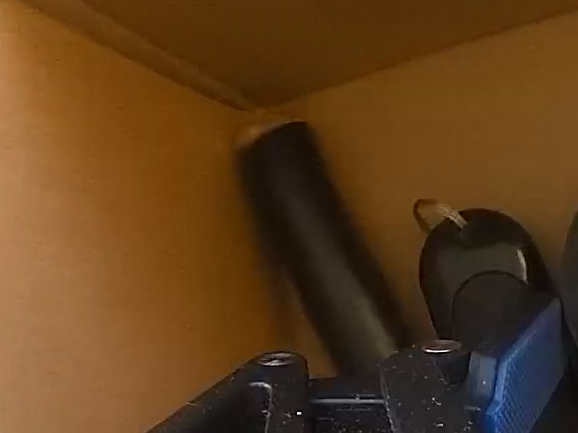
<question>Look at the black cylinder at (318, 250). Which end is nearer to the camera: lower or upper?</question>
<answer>The lower end</answer>
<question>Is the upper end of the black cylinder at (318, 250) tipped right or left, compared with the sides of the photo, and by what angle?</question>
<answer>27° left</answer>
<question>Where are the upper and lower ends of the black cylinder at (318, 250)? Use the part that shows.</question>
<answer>(262, 128) and (382, 368)</answer>
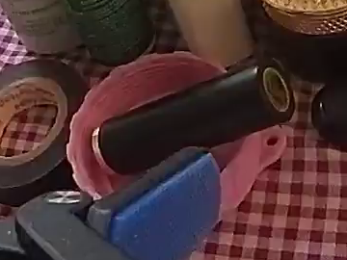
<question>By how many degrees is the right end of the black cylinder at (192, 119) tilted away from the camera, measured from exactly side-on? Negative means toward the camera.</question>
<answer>-35</answer>
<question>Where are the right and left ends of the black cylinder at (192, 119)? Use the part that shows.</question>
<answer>(289, 81) and (96, 157)</answer>
